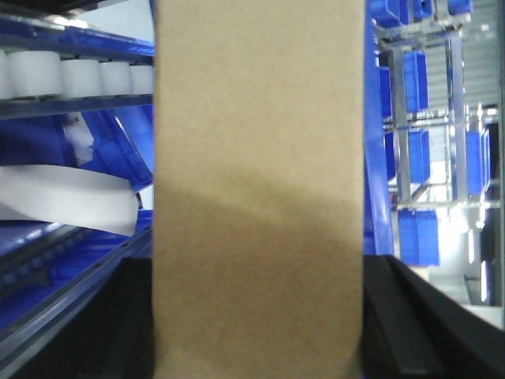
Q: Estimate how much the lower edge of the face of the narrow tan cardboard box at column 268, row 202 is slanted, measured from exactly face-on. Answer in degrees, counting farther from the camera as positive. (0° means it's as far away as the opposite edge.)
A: 4
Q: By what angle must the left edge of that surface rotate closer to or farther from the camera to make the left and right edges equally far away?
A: turn it 2° closer to the camera
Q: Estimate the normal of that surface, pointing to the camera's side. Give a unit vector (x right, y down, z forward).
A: (-0.07, 0.03, -1.00)
